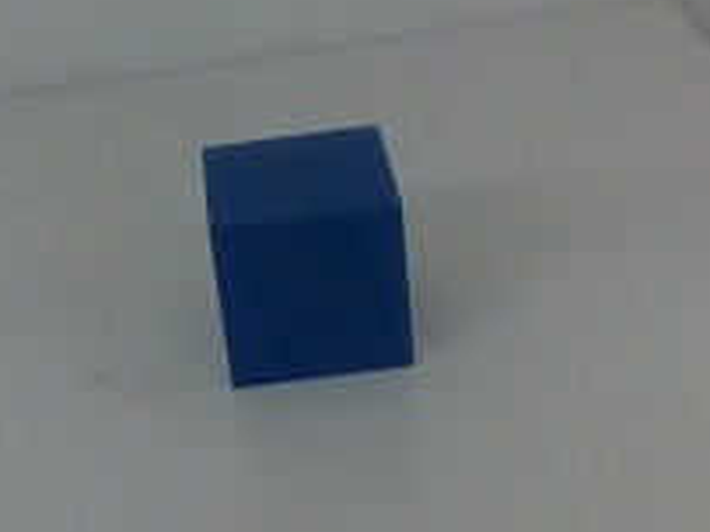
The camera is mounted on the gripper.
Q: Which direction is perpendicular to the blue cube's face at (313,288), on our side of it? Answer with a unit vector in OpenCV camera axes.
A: [0.14, 0.55, -0.83]
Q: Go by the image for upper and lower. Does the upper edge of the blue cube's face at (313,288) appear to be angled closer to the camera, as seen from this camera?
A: Yes.
